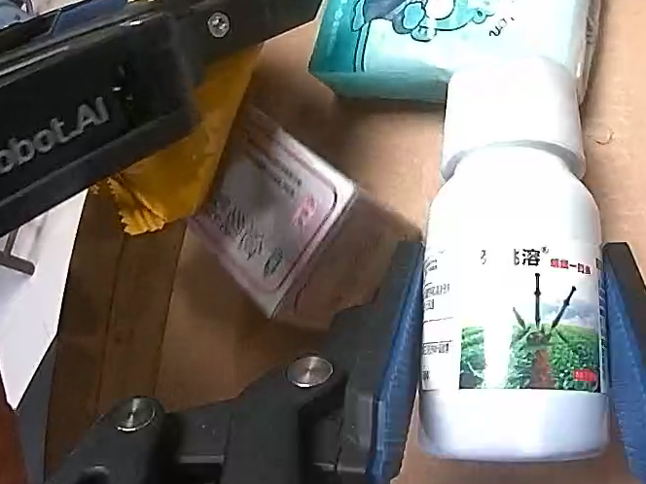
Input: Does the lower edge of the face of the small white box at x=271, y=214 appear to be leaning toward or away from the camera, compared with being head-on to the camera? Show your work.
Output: Normal (right, down, forward): [-0.53, -0.17, -0.83]
Result: toward the camera
